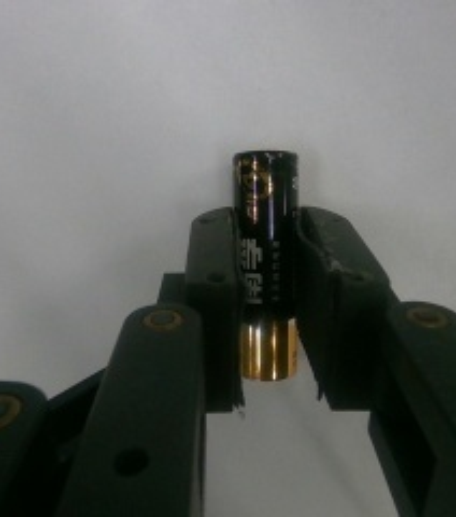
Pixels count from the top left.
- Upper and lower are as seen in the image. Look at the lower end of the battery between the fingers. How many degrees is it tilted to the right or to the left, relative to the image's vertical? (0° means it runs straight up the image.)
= right by 1 degree
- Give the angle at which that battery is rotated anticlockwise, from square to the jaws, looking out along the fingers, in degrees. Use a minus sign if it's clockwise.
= 2
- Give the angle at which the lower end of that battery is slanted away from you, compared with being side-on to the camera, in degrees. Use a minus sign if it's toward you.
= 7
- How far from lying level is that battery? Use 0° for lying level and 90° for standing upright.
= 0 degrees
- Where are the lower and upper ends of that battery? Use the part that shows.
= x=269, y=380 and x=264, y=151
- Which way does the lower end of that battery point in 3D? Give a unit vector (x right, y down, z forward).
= (0.03, 0.99, 0.10)
